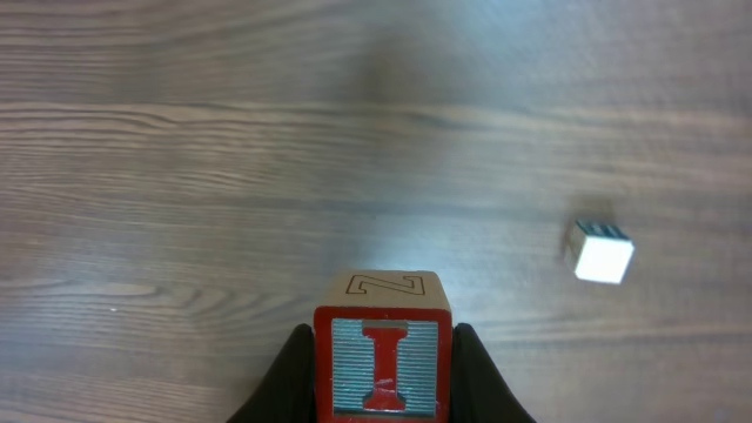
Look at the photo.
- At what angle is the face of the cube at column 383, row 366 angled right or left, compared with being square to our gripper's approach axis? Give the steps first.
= Normal (right, down, forward): (-0.01, 0.08, -1.00)
Fingers: (0.01, -0.44, 0.90)
Result: 0 deg
